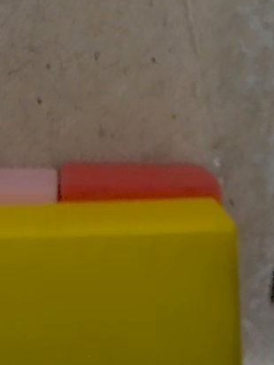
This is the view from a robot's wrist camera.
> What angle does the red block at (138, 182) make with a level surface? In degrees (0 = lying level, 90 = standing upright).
1 deg
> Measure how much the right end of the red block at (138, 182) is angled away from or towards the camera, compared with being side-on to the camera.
8 deg away
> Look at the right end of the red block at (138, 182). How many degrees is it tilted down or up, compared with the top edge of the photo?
1 deg up
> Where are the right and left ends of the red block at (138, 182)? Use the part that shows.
(220, 181) and (59, 183)
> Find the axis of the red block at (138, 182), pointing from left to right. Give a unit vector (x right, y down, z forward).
[0.99, -0.03, 0.14]
